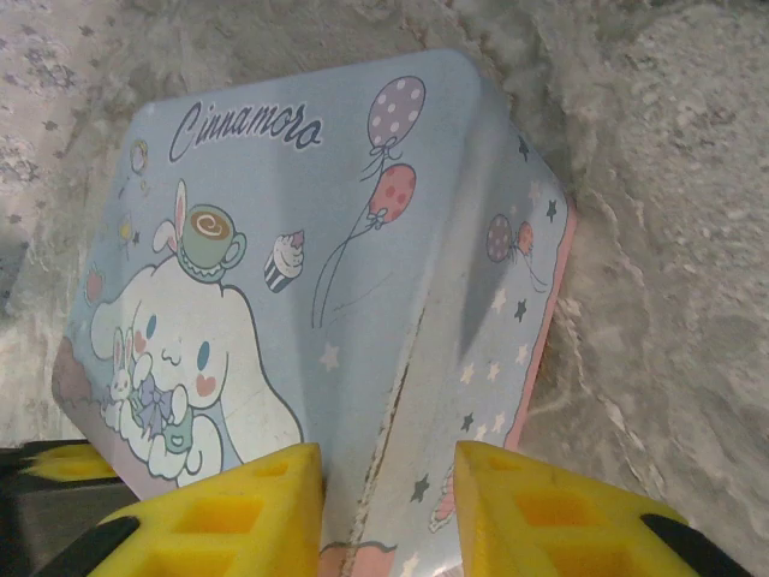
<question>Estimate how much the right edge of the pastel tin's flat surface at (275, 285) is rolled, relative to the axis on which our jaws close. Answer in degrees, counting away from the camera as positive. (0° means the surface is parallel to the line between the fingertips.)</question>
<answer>-37</answer>
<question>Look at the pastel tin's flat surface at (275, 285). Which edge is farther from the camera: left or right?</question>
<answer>left</answer>
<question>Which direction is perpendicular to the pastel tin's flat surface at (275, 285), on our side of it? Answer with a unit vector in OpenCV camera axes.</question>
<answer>x=-0.61, y=-0.22, z=-0.76</answer>
